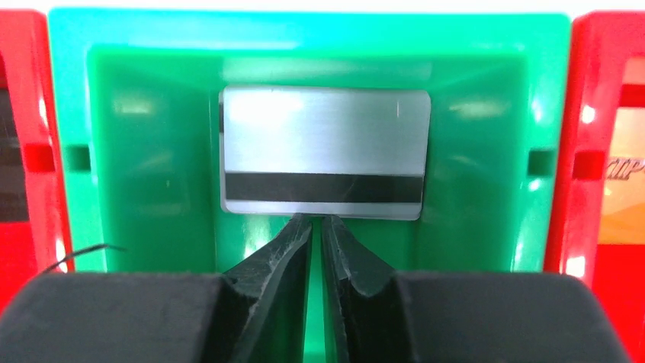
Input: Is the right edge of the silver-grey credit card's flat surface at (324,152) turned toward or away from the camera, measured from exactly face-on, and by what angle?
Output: 0°.
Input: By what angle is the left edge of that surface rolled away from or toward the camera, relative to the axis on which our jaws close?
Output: 1° away from the camera.
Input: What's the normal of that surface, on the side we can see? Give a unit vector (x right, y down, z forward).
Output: x=-0.01, y=0.22, z=-0.98
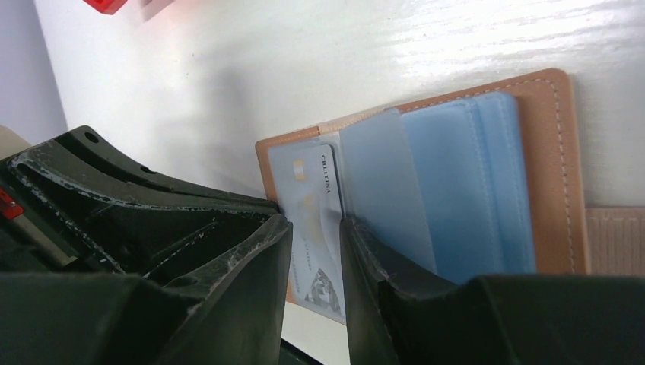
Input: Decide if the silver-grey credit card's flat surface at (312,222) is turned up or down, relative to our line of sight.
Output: Down.
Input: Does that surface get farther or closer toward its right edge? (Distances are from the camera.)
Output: Closer.
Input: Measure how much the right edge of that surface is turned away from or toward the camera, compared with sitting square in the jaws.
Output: 44° toward the camera.
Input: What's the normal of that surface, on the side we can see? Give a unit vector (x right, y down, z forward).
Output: x=-0.69, y=0.15, z=-0.71
